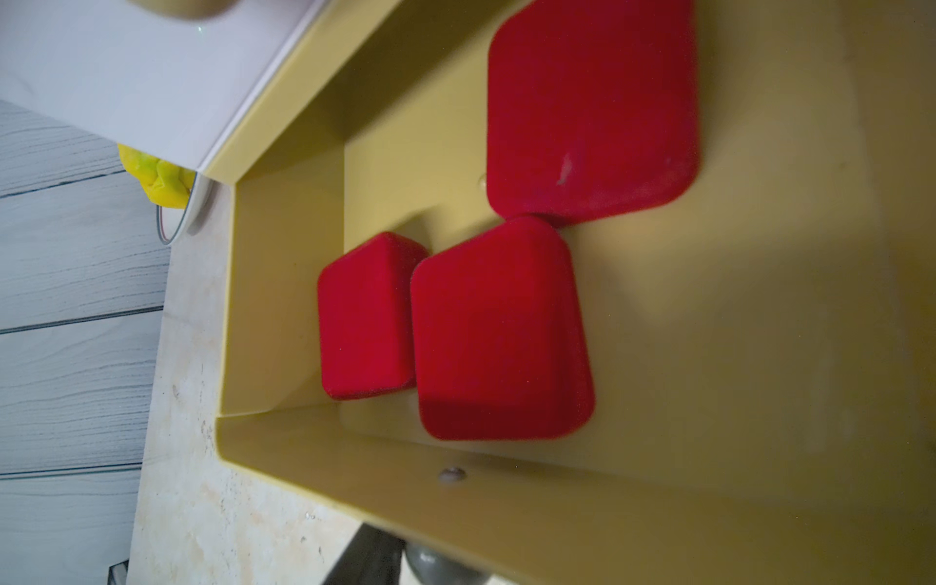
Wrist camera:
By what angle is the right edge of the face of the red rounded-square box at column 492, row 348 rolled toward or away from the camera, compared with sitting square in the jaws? 35 degrees toward
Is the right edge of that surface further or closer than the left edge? closer
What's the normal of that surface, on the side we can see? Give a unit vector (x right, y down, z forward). x=-0.57, y=-0.06, z=-0.82
